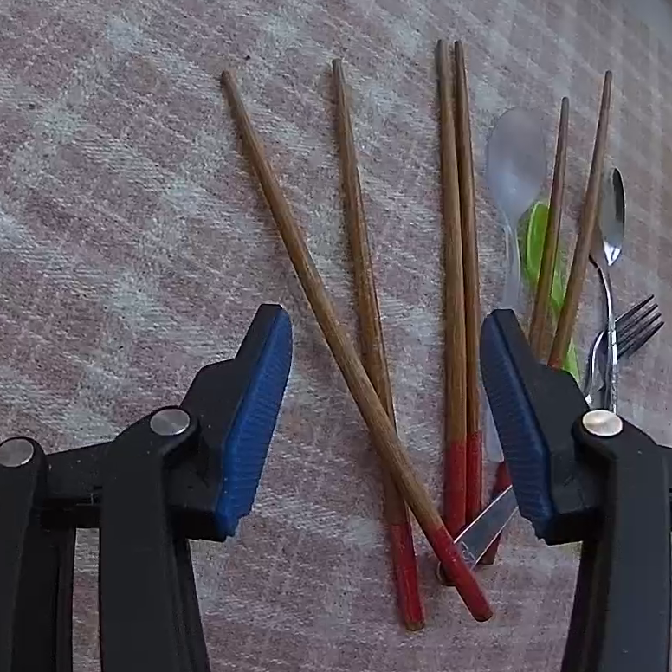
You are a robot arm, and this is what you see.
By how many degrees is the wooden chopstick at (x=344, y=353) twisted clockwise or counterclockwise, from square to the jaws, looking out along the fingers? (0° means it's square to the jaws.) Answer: counterclockwise by 28 deg
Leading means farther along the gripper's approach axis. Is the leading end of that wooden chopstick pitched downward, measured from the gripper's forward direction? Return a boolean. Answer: false
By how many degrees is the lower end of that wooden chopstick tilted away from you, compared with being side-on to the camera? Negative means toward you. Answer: 5
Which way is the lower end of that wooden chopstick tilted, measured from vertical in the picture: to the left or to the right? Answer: to the right
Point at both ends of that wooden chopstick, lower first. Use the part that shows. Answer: (x=486, y=620) and (x=223, y=72)
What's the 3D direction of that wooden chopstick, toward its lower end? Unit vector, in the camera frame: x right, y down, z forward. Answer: (0.42, 0.91, 0.03)
